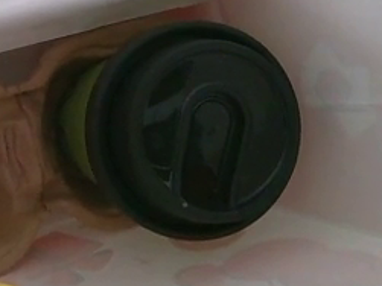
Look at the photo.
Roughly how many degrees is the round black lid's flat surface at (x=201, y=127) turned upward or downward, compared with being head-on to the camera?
9° down.
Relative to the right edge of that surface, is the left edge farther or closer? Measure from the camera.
Closer.
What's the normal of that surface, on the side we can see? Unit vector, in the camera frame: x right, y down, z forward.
(0.42, 0.17, -0.89)
